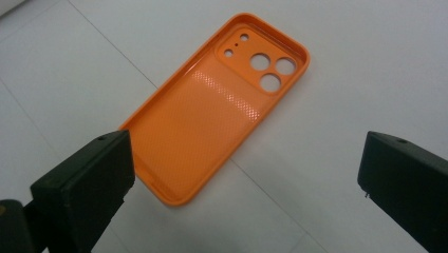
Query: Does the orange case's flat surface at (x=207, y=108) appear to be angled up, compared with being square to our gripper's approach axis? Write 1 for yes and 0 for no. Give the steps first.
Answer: Normal (right, down, forward): x=-0.06, y=-0.30, z=-0.95
Fingers: x=-0.01, y=-0.30, z=0.96
Result: 1
